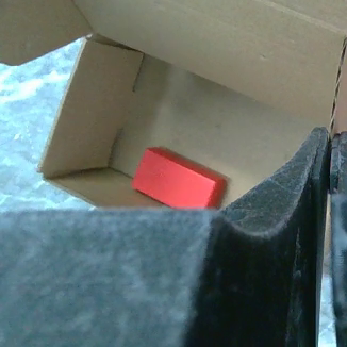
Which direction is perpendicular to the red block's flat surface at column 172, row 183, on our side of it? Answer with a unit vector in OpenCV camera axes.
[-0.53, 0.12, -0.84]

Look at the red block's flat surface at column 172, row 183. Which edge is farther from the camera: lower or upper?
The lower edge

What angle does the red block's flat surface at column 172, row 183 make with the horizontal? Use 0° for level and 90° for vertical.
19 degrees

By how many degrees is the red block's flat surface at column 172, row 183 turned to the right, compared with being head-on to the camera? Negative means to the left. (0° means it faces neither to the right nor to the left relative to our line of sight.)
-33

